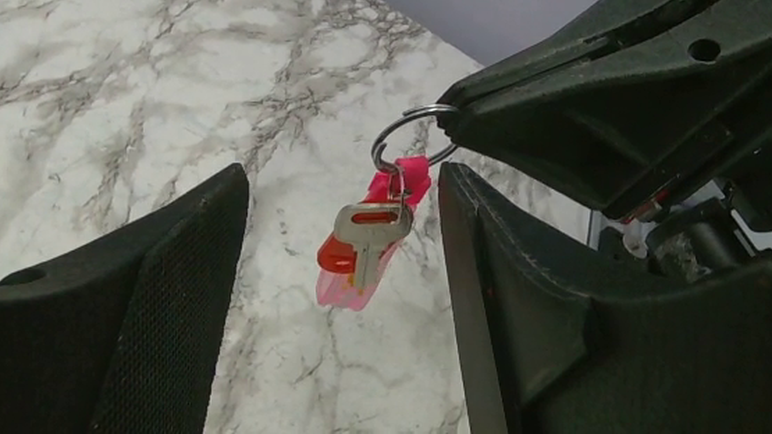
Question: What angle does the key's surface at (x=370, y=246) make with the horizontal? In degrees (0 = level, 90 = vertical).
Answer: 88°

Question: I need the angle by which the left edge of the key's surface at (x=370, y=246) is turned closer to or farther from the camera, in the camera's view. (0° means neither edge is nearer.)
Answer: Farther by 4°

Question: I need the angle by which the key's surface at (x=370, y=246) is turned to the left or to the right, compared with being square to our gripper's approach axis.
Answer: Left by 3°

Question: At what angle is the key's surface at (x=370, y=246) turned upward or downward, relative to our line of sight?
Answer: Down by 59°

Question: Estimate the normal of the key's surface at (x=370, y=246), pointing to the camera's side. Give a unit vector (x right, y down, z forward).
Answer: (-0.02, 0.83, -0.55)

